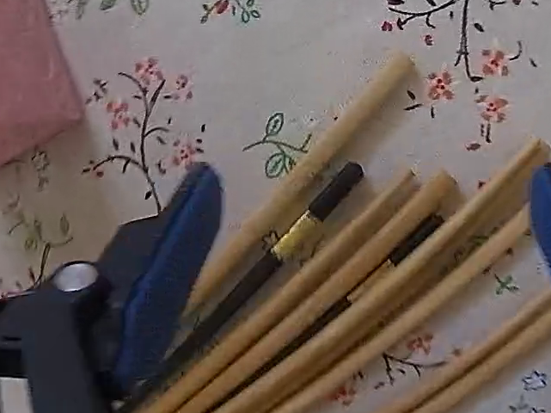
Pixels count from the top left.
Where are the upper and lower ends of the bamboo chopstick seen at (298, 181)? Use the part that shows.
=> (408, 55) and (187, 305)
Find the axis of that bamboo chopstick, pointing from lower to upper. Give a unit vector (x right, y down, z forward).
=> [0.64, -0.73, -0.26]
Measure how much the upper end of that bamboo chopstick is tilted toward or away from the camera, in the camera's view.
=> 12° toward the camera
